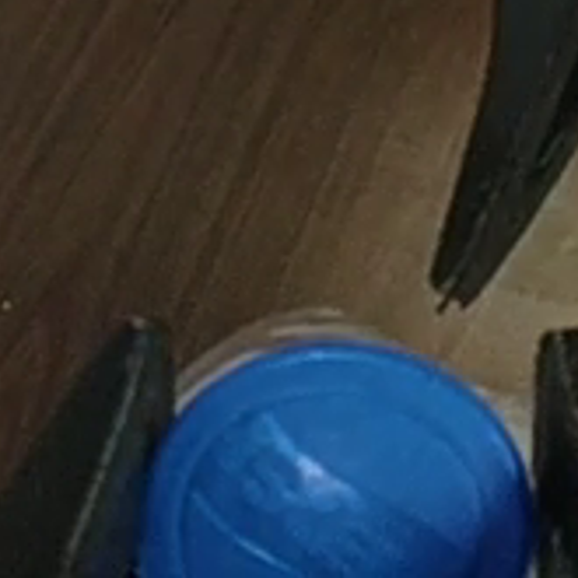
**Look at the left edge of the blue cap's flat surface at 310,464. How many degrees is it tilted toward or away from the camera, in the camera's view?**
5 deg away.

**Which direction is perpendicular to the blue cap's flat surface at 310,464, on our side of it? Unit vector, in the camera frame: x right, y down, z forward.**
(-0.11, -0.22, -0.97)

